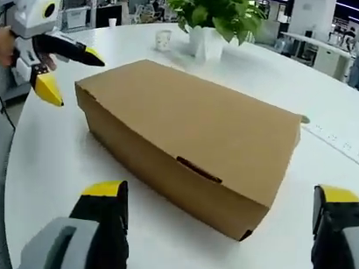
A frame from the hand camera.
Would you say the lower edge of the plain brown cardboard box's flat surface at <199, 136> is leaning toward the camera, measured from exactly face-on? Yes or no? yes
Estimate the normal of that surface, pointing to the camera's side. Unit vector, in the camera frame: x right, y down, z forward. x=0.02, y=-0.76, z=-0.65
